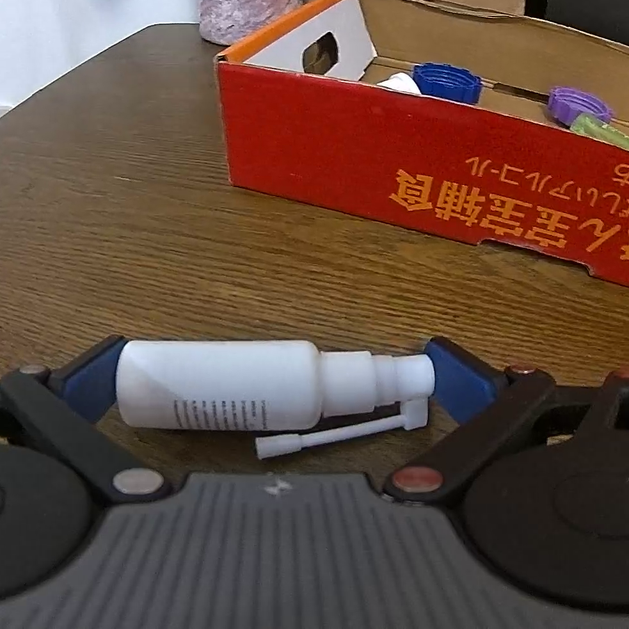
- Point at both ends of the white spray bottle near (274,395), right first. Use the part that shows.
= (434,403) and (115,373)
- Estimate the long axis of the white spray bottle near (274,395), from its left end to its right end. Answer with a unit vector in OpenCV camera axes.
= (0.96, 0.12, 0.26)
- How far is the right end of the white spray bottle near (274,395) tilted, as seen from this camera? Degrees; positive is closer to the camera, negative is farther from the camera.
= -12
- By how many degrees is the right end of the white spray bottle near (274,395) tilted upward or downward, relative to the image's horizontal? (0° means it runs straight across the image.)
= 5° down.
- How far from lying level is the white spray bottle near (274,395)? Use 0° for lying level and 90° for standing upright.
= 14°.
